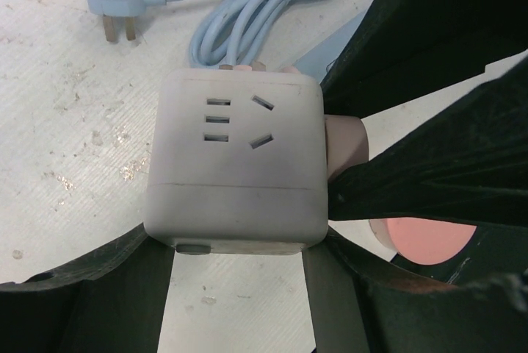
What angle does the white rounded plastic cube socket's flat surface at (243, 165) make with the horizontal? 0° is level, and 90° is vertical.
23°

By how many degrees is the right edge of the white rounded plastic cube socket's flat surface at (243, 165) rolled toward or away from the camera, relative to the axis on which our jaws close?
4° away from the camera

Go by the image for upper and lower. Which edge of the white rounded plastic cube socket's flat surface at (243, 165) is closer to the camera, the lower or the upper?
the lower edge

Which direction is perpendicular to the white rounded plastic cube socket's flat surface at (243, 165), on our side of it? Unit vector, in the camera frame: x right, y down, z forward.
[0.10, -0.29, -0.95]

